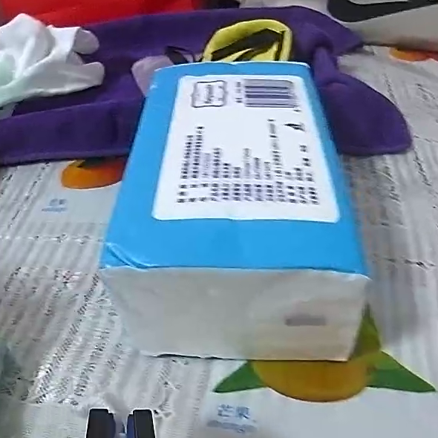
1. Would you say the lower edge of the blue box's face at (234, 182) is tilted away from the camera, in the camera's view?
no
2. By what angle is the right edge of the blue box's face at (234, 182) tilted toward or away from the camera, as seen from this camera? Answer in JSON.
{"direction": "toward", "degrees": 3}
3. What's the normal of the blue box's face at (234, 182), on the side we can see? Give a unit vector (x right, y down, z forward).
x=-0.06, y=-0.73, z=-0.68
